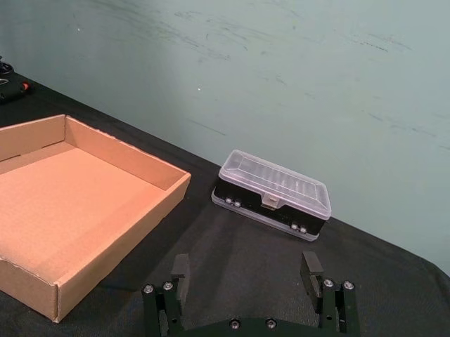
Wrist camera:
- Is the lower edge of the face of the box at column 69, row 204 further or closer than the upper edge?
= closer
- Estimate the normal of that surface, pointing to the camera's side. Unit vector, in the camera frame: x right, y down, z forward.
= x=0.31, y=-0.84, z=-0.44
